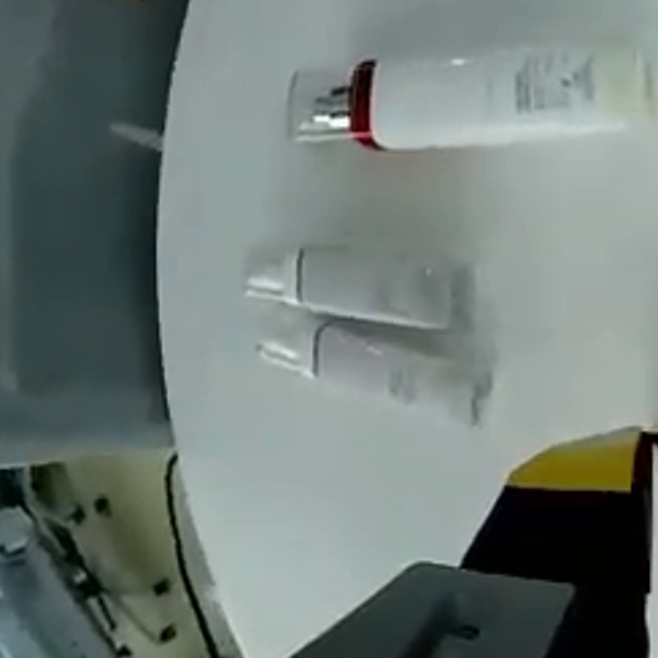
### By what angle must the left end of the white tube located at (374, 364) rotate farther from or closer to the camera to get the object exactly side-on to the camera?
turn it 29 deg closer to the camera

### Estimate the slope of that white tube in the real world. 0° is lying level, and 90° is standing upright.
0 deg

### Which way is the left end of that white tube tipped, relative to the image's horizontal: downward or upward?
upward

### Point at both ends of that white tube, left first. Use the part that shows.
(262, 326) and (488, 394)

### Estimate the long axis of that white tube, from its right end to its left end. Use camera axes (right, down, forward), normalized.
x=-0.81, y=-0.21, z=0.54

